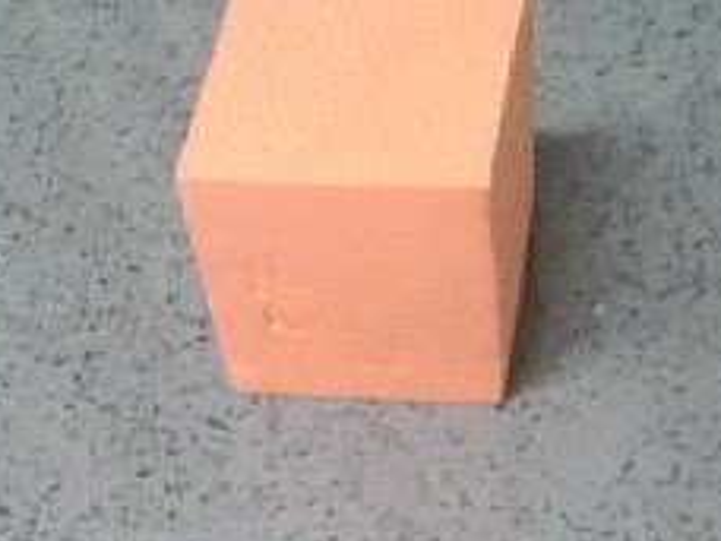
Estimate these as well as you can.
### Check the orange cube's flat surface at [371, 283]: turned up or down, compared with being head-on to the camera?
down

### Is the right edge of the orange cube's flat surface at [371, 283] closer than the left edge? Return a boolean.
true

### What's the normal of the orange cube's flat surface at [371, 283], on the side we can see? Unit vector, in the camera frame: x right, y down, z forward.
[-0.16, 0.72, -0.67]

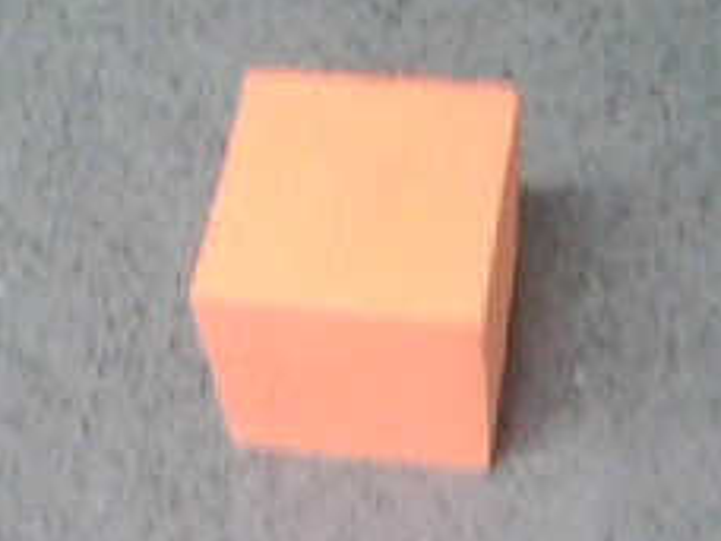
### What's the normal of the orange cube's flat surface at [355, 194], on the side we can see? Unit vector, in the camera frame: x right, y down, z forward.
[-0.08, -0.58, -0.81]

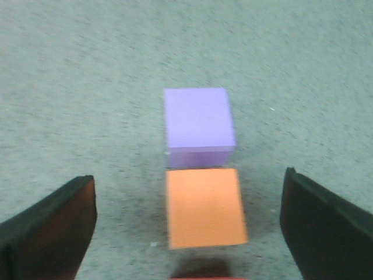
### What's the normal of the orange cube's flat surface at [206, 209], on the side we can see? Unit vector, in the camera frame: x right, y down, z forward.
[0.06, -0.38, -0.92]

